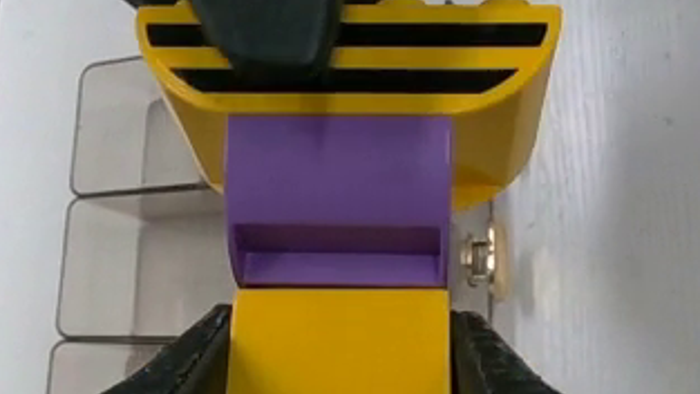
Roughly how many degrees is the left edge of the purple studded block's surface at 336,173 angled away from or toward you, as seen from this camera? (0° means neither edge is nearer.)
away by 7 degrees
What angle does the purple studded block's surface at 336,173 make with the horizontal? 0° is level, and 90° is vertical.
22 degrees
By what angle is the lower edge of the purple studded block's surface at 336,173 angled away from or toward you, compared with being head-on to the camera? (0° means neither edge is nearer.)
toward by 5 degrees
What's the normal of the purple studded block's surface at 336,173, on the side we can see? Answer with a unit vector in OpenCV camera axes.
(-0.11, -0.07, -0.99)
